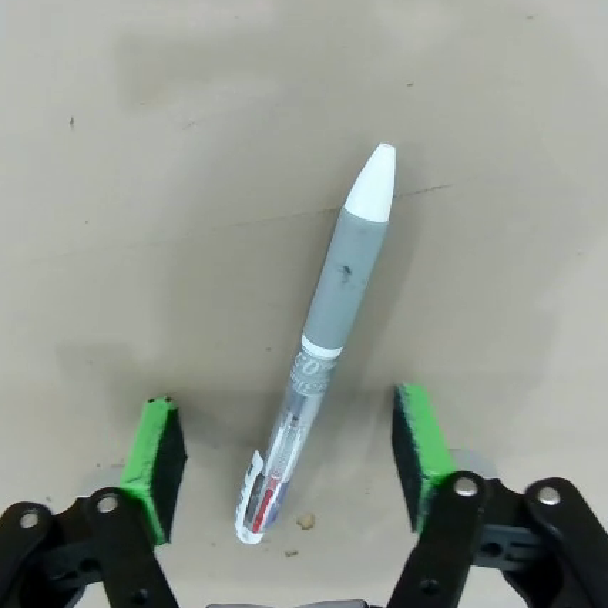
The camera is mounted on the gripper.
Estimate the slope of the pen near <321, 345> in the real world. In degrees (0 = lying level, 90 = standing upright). 1 degree.
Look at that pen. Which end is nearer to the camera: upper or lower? Upper.
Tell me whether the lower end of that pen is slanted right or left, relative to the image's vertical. Left.
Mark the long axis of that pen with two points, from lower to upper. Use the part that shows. <245, 542> and <390, 145>
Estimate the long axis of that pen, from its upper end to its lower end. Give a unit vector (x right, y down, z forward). x=-0.27, y=0.83, z=0.49
